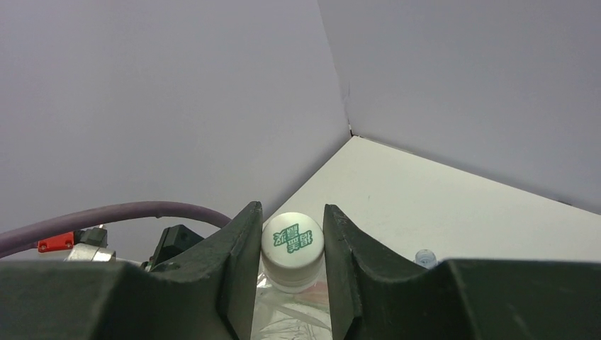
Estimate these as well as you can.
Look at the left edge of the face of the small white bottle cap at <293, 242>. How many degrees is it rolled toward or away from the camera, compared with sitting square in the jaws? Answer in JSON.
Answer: {"direction": "away", "degrees": 4}
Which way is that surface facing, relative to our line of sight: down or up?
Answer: up
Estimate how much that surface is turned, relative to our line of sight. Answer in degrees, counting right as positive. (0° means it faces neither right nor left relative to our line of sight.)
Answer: -5
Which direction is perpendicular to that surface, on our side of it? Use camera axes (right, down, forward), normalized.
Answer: [-0.06, -0.56, -0.82]
